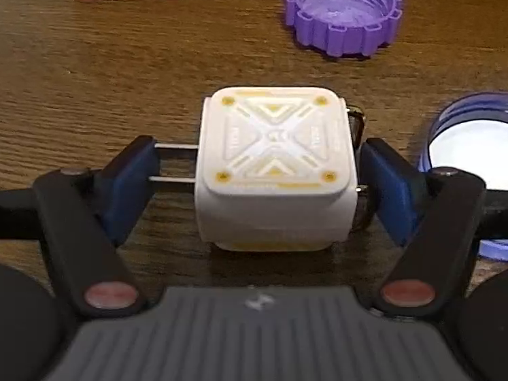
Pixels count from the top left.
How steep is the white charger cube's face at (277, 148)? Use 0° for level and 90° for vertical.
1 degree

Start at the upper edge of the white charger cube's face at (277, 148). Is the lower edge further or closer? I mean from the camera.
Closer

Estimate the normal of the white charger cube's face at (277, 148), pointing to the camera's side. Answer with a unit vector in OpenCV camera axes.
(-0.02, -0.56, -0.83)

